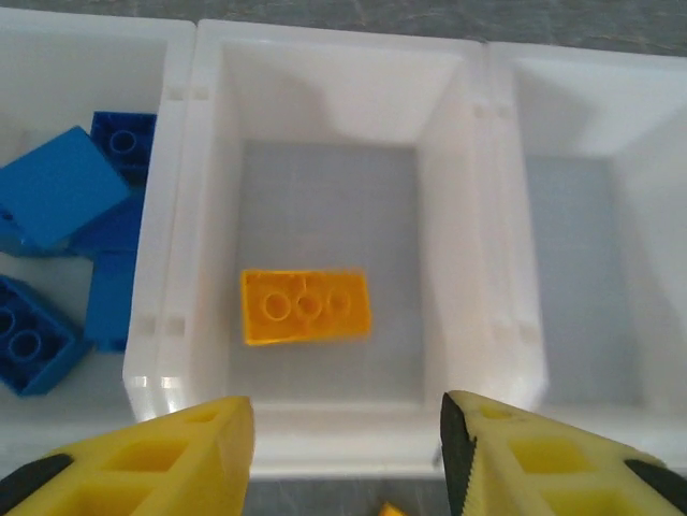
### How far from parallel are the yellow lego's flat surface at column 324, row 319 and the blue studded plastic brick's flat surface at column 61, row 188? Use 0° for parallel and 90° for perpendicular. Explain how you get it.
Normal (right, down, forward): (0.08, -0.19, -0.98)
Other normal: (0.28, -0.01, -0.96)
Result: 15 degrees

